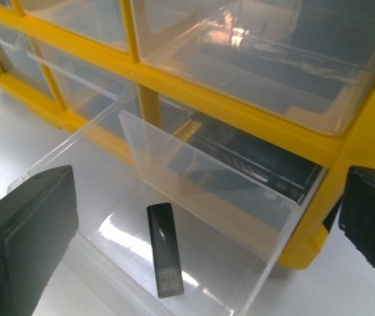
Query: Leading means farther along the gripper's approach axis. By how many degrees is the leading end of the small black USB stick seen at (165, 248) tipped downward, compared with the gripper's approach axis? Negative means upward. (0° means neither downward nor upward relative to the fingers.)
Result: -35
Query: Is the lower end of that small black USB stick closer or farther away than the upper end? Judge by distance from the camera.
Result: Closer.
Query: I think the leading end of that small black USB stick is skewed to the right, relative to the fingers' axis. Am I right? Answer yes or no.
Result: No.
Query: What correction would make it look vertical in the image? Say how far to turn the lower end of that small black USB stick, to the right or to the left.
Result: Turn it left by 8 degrees.
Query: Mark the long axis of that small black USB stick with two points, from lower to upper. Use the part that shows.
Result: (171, 296) and (158, 203)
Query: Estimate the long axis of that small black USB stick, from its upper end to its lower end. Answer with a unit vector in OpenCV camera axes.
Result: x=0.18, y=0.79, z=-0.58
